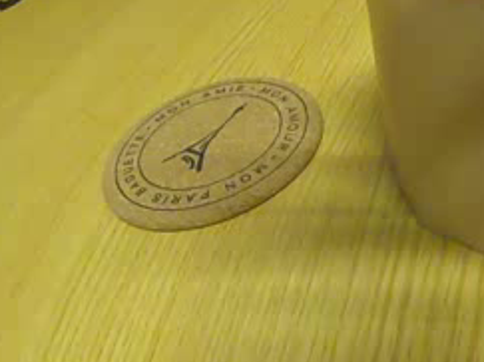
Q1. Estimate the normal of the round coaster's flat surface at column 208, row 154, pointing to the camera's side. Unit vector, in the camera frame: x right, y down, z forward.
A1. x=-0.30, y=-0.69, z=-0.66

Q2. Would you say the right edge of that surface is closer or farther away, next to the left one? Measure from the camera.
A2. Closer.

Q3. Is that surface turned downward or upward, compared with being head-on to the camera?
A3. Up.

